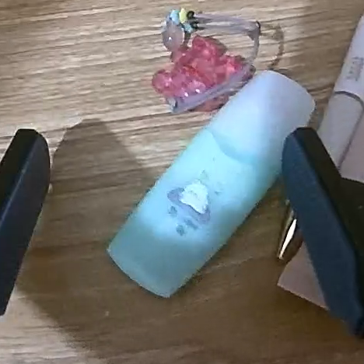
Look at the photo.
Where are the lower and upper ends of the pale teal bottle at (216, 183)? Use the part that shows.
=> (133, 280) and (294, 81)
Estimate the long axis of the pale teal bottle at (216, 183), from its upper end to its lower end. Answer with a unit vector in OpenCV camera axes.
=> (-0.62, 0.75, -0.25)
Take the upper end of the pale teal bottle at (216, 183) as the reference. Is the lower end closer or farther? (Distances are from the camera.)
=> closer
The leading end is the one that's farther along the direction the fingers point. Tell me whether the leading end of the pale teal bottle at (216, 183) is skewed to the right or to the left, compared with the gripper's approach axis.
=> right
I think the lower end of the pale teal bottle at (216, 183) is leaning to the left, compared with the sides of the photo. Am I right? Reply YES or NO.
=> YES
